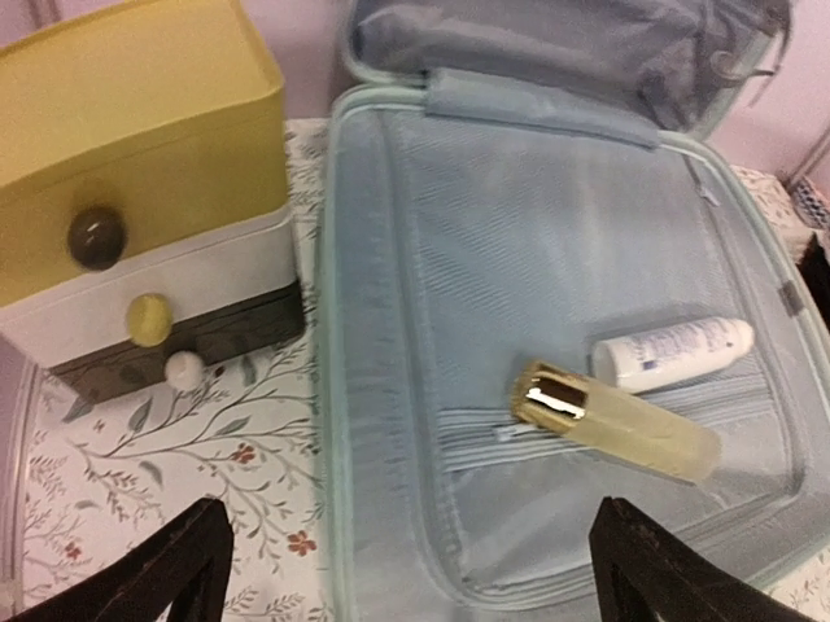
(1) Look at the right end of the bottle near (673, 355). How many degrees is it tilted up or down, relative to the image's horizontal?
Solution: up by 12°
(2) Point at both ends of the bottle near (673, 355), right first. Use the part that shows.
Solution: (754, 336) and (592, 371)
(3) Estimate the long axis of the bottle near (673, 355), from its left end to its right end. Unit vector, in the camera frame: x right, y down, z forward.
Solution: [0.99, -0.12, 0.07]
